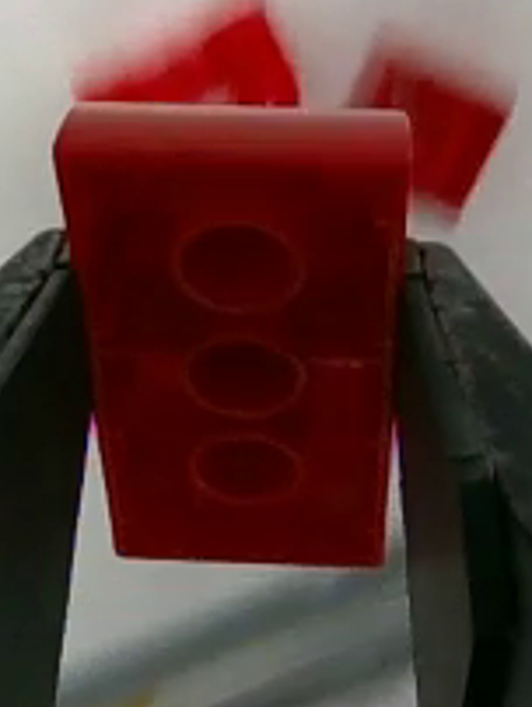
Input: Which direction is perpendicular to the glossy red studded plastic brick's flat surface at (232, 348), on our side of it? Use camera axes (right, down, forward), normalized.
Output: x=-0.06, y=0.70, z=-0.71
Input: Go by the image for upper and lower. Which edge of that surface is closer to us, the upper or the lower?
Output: upper
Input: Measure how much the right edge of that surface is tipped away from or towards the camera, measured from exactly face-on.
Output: towards by 6°
